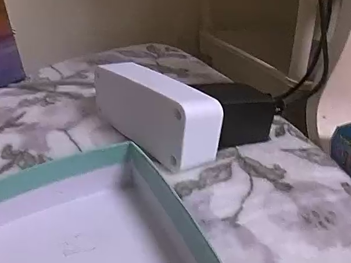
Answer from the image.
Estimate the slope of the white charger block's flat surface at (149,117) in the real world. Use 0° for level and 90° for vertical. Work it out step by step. Normal (right, down, forward): x=-0.81, y=0.16, z=-0.57
Up: x=0.04, y=-0.87, z=-0.49
Result: 83°
